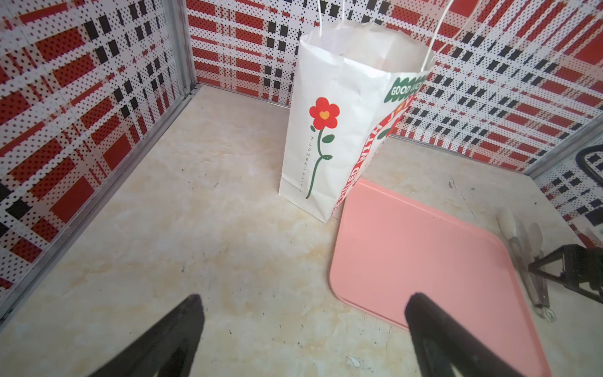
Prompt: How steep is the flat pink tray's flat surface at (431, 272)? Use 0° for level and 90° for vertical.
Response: 0°.

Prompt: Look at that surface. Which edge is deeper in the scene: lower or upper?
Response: The upper edge.

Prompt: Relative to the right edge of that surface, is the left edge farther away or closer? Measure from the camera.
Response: Closer.

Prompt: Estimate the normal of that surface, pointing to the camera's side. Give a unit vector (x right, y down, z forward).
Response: x=0.22, y=-0.62, z=-0.76

